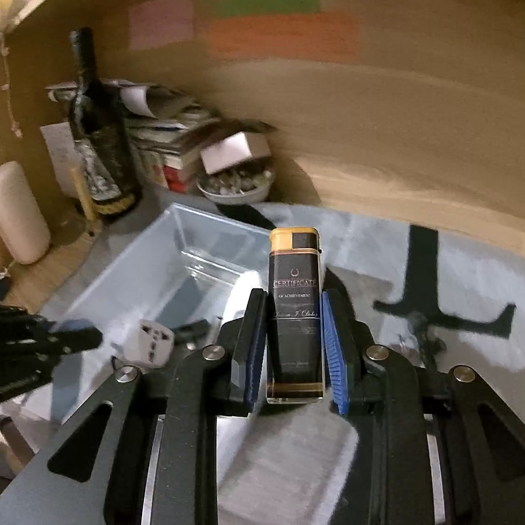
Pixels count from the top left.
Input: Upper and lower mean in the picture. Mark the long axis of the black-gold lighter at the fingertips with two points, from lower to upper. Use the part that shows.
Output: (296, 403) and (294, 227)
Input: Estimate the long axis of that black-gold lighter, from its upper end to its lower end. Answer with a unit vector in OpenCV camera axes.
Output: (-0.03, 0.95, -0.31)
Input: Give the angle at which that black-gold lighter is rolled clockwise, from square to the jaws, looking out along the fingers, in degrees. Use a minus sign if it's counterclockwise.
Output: -1
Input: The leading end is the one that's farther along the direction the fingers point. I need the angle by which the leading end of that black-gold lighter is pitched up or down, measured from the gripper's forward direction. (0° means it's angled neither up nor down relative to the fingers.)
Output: Up by 51 degrees.
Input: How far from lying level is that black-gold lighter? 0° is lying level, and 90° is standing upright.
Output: 26 degrees.
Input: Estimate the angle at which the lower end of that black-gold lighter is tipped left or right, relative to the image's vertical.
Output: Right by 1 degree.
